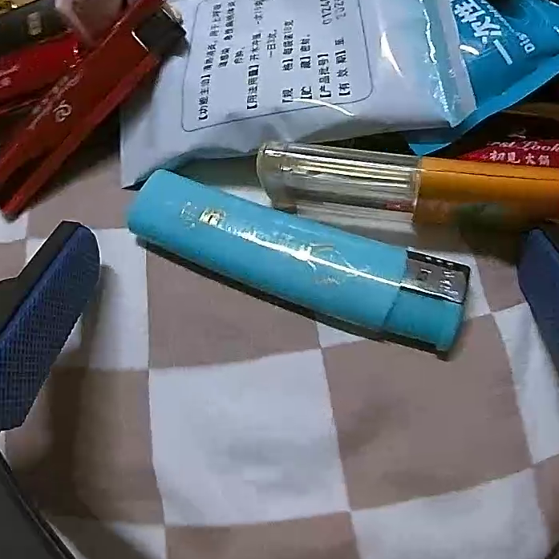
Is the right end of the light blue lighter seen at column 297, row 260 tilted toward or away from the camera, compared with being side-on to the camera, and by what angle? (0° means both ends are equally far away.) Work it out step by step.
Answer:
Ends: right column 463, row 314; left column 135, row 193
Axis, left to right (right, down, forward): (0.89, 0.36, -0.27)
Result: 17 deg toward.
